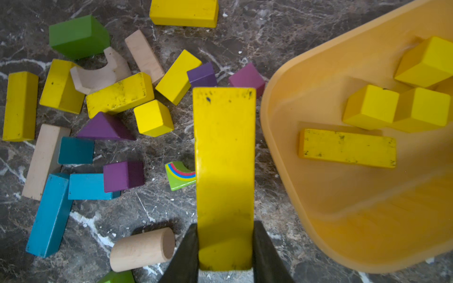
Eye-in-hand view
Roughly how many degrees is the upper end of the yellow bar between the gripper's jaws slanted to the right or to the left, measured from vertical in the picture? 1° left
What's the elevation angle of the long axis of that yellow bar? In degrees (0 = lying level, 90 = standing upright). 16°
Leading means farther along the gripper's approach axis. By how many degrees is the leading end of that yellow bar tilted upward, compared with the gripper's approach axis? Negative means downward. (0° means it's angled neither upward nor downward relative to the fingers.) 72
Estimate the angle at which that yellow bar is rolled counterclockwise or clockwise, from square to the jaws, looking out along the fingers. 2° CCW
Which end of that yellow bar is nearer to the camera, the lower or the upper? Upper
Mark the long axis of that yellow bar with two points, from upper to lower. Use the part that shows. x=223, y=87 and x=228, y=270
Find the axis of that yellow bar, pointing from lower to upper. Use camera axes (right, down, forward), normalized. (-0.02, -0.99, -0.15)
